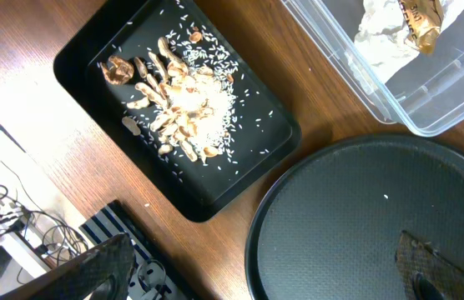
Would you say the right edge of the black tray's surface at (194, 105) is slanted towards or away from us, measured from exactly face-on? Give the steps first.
Normal (right, down, forward): (-0.19, 0.18, -0.97)
Result: Towards.
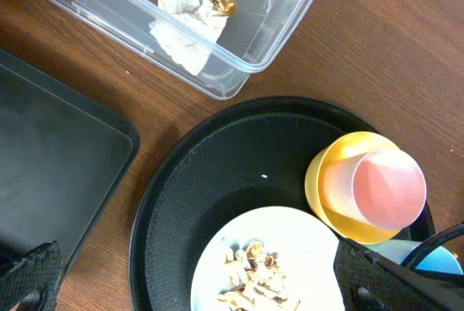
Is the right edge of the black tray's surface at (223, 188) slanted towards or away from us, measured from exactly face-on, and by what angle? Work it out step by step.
Normal (right, down, forward): (0.27, -0.08, -0.96)
Result: Away by 14°.
